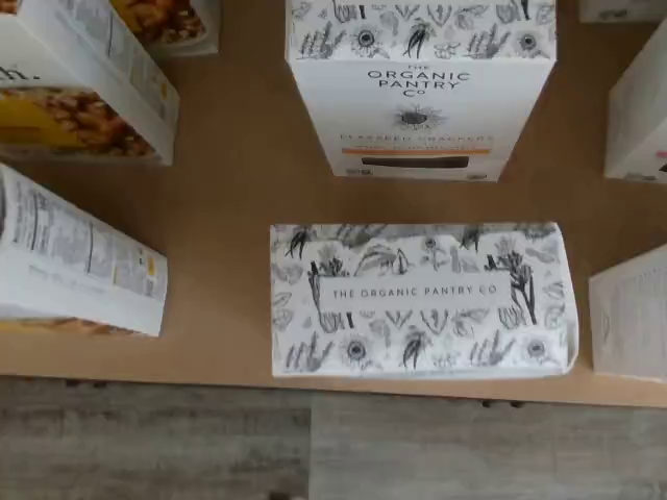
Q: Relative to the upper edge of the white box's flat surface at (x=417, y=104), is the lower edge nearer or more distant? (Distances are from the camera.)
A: More distant.
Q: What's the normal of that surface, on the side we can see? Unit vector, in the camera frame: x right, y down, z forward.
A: [-0.04, 0.98, -0.19]
